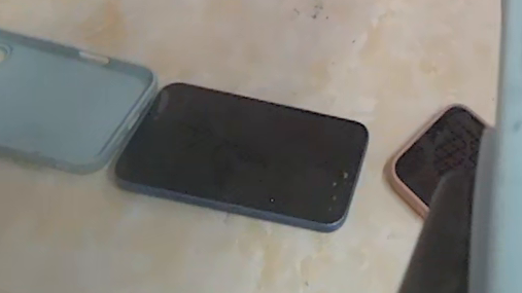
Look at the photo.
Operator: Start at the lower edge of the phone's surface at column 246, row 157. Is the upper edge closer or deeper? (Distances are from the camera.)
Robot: Deeper
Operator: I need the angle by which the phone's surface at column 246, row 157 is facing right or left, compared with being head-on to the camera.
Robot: Left by 3 degrees
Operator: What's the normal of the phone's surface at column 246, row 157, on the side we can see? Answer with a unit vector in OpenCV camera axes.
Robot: [-0.03, -0.60, -0.80]
